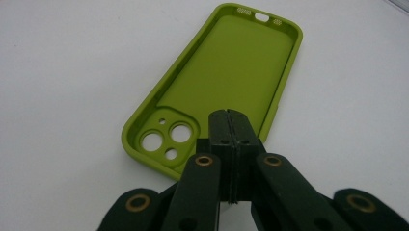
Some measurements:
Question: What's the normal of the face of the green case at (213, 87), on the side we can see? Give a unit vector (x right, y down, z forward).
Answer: (0.04, -0.47, -0.88)

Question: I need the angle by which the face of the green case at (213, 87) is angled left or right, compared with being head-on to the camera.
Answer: 6° right

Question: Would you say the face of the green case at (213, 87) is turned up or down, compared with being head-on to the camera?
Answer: up

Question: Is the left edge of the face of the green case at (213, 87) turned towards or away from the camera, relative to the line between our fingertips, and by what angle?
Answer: 3° towards

